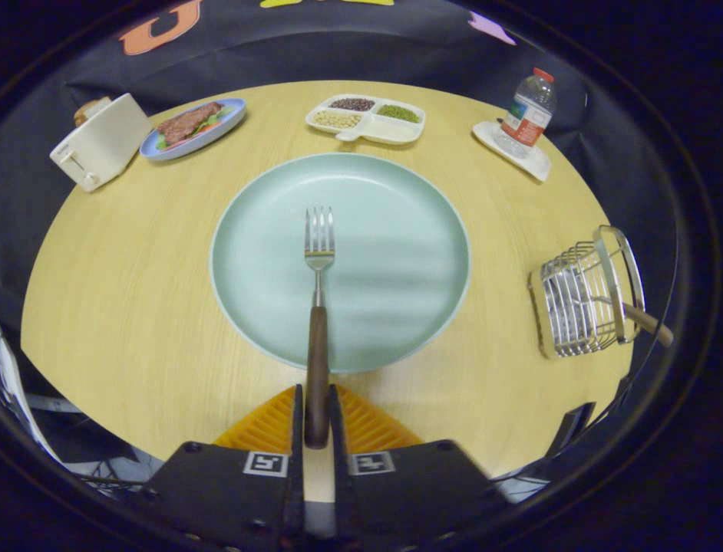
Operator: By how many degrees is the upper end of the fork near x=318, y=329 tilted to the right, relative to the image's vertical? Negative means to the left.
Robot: 1
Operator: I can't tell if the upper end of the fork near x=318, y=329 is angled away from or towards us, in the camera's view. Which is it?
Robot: Away from us
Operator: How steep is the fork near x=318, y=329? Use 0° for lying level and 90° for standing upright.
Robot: 14°
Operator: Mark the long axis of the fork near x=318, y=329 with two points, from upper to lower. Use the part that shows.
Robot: x=320, y=207 and x=316, y=448
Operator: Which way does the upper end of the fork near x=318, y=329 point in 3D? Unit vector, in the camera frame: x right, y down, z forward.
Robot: x=-0.09, y=-0.81, z=0.58
